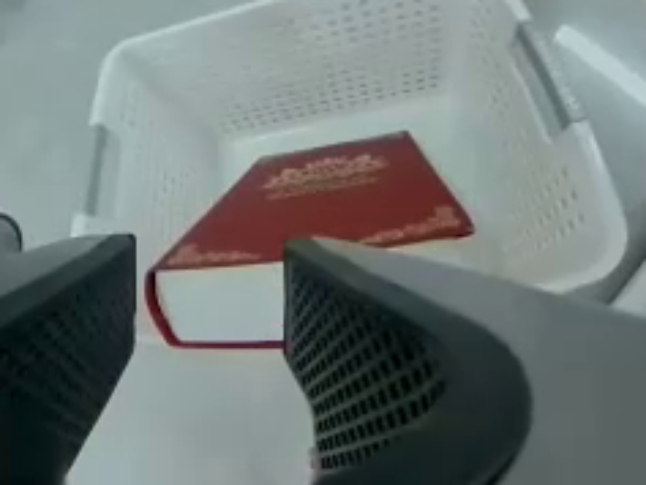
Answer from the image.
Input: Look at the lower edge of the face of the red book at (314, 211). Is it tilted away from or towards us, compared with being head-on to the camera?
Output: Towards us
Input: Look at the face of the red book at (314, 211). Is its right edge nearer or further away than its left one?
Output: Nearer
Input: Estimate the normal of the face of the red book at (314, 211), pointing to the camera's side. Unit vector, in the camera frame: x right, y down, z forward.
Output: x=-0.20, y=-0.89, z=-0.41
